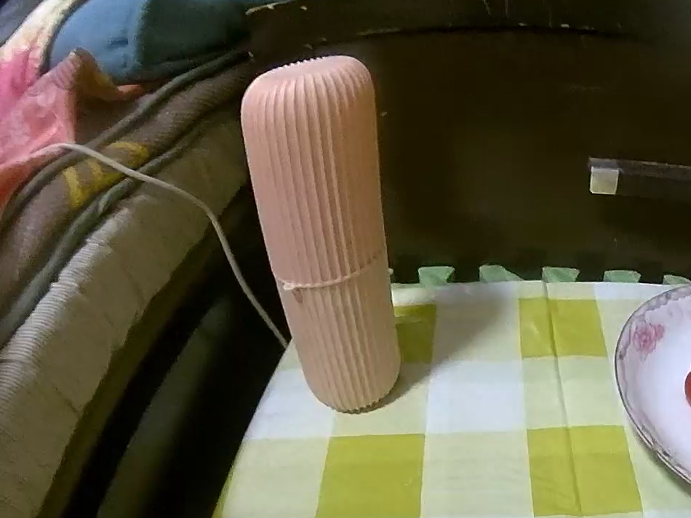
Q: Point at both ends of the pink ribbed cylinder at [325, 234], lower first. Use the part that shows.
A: [361, 408] and [305, 60]
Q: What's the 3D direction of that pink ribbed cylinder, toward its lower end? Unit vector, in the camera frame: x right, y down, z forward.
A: x=0.16, y=0.85, z=0.49
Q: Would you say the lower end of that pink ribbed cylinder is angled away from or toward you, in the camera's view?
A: away
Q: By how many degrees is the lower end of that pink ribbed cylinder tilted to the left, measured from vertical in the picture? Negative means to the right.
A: -9
